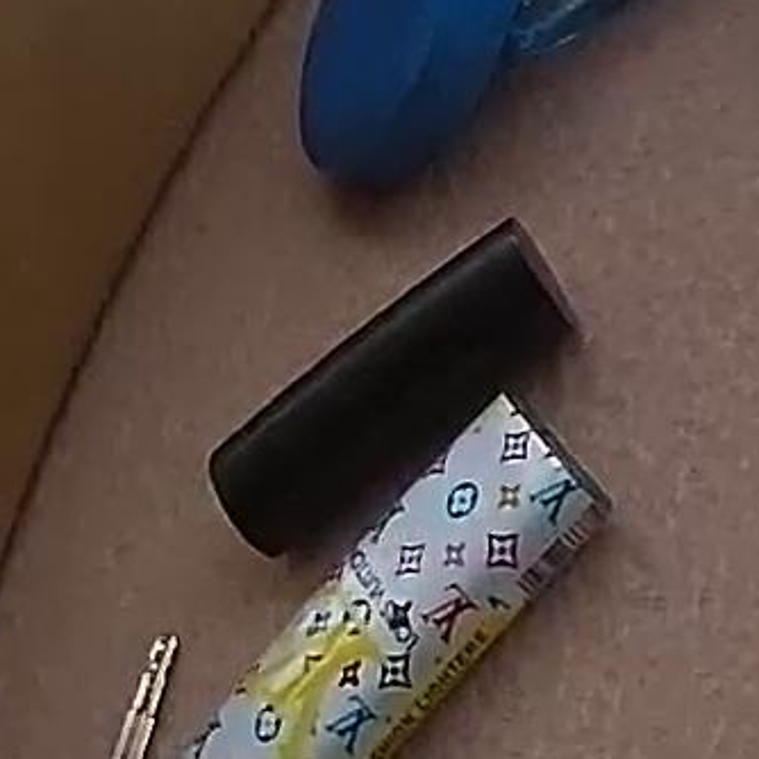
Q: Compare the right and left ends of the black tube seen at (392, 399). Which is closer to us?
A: the right end
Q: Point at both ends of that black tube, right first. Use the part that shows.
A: (552, 269) and (240, 538)
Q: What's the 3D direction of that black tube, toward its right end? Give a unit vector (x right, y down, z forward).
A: [0.77, -0.59, -0.25]
